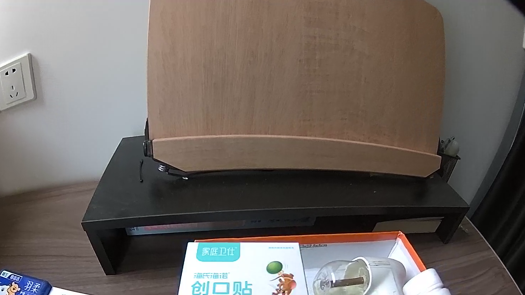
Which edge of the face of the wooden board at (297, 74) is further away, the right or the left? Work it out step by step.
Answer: Normal (right, down, forward): (0.23, 0.16, -0.96)
Result: right
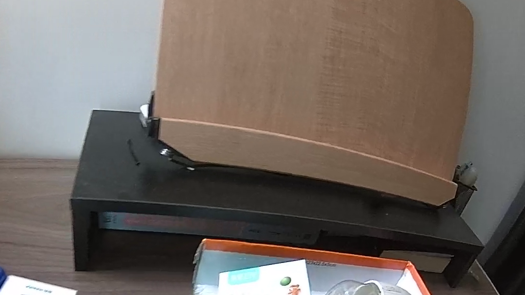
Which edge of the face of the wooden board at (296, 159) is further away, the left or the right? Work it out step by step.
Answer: Normal (right, down, forward): (0.35, 0.19, -0.92)
Result: right
